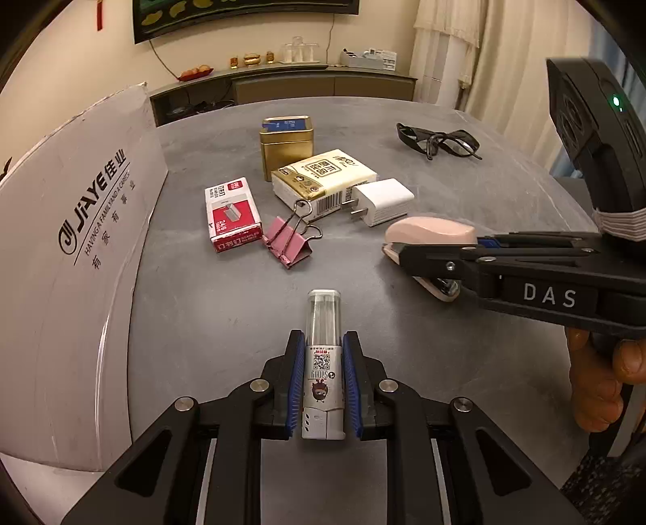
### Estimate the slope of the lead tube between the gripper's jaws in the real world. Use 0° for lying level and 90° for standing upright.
2 deg

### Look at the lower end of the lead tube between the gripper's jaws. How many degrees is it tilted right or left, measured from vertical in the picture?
0 deg

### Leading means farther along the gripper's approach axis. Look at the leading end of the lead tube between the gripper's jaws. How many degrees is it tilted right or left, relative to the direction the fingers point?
0 deg

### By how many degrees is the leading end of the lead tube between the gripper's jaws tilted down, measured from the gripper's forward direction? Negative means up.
-37

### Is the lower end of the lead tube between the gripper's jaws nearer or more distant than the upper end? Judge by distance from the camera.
nearer

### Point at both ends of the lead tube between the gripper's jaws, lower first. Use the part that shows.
<322, 439> and <322, 289>

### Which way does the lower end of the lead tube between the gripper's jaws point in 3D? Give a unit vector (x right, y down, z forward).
x=0.00, y=0.76, z=-0.65

